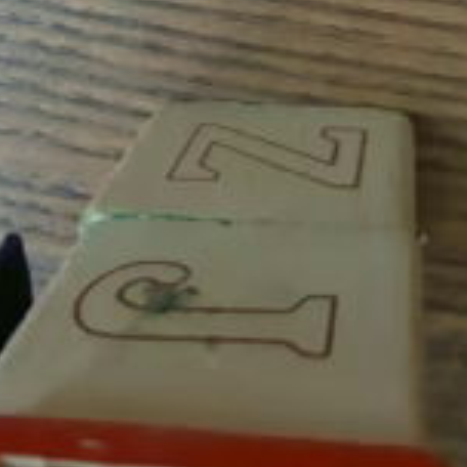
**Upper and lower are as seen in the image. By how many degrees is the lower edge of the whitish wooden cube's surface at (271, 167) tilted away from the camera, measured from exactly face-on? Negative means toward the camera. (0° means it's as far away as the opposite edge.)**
-68

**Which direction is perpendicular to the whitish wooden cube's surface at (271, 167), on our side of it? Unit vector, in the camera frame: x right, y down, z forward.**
x=-0.01, y=-0.91, z=-0.42

